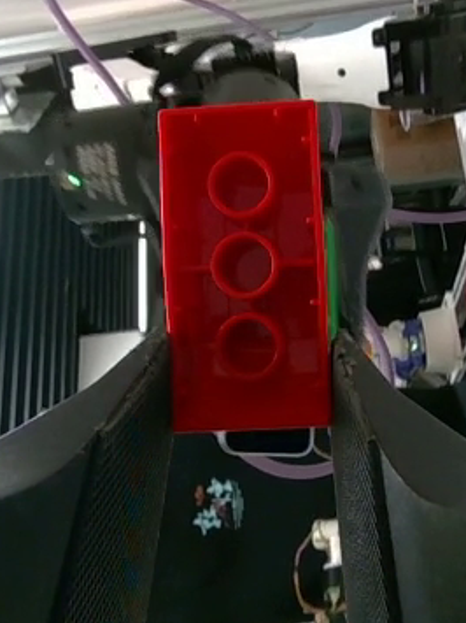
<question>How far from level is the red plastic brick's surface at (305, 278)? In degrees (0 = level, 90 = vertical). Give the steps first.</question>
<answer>Normal (right, down, forward): x=-0.14, y=0.09, z=-0.99
Up: x=-0.98, y=0.10, z=0.17
Result: 89 degrees</answer>
